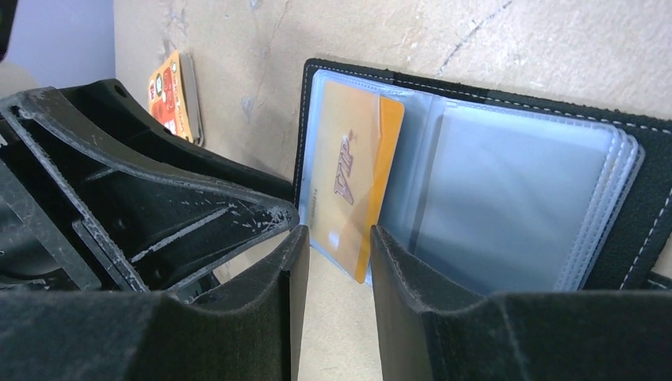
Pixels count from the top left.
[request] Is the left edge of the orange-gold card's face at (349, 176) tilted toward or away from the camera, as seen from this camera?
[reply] away
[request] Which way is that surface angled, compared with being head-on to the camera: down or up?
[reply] down
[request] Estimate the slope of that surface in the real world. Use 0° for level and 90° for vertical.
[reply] 5 degrees
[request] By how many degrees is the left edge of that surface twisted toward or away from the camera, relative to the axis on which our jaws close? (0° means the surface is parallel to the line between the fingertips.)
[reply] 51 degrees away
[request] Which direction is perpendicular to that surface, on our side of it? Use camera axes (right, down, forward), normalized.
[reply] x=-0.78, y=0.13, z=-0.61
